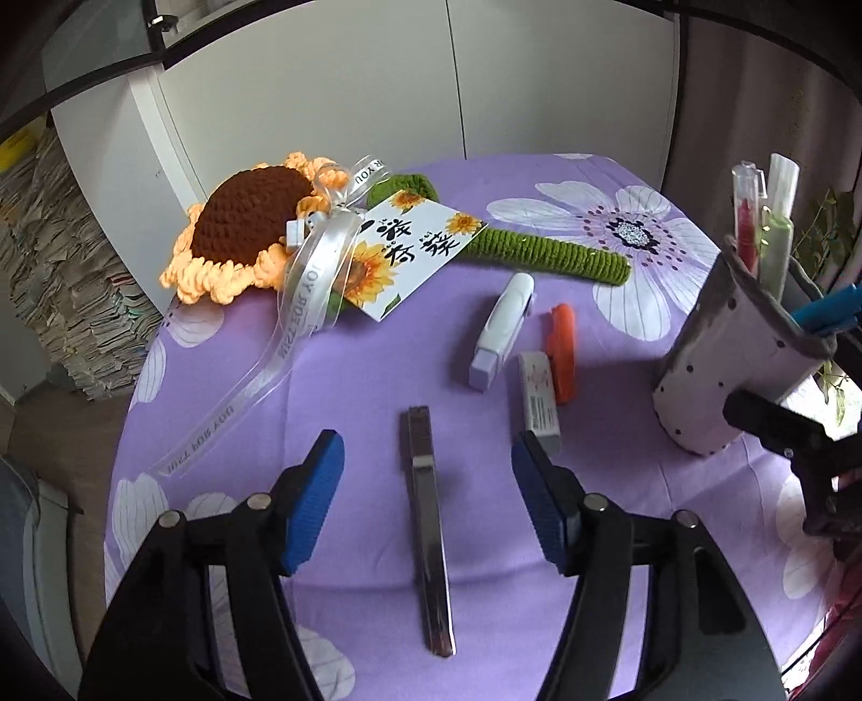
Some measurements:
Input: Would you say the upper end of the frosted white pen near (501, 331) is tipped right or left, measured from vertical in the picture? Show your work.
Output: Ends: upper (526, 273); lower (474, 388)
Result: Right
